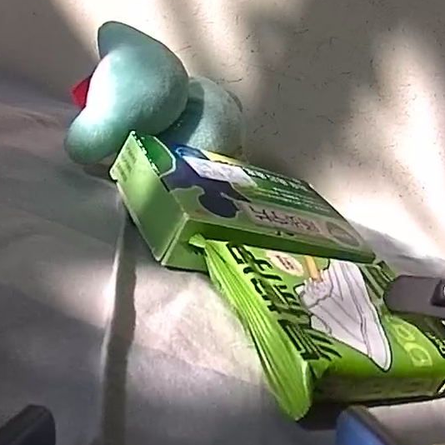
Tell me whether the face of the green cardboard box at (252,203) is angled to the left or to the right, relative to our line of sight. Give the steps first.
Normal (right, down, forward): [0.44, -0.80, -0.40]
Result: Right.
